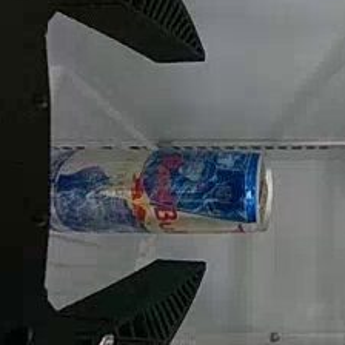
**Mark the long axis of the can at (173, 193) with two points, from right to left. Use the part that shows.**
(272, 193) and (48, 192)

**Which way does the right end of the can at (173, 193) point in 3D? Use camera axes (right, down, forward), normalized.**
(0.91, 0.01, -0.41)

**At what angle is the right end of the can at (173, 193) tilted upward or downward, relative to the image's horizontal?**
0 deg.

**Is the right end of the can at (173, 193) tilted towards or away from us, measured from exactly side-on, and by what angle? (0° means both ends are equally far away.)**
Towards by 26 deg.

